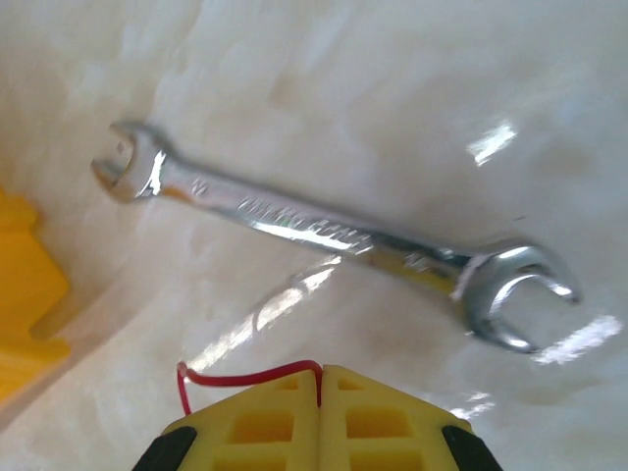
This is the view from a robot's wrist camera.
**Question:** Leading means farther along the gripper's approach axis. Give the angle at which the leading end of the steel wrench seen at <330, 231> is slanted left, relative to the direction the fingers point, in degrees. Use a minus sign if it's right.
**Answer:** 70

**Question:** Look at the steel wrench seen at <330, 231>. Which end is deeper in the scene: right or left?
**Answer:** The left end.

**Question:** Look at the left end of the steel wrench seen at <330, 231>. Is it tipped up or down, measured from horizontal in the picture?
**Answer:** Up.

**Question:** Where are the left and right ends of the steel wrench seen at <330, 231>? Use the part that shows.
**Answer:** <96, 148> and <573, 317>

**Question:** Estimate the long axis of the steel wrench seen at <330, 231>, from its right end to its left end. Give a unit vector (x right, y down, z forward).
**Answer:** [-0.92, -0.33, 0.21]

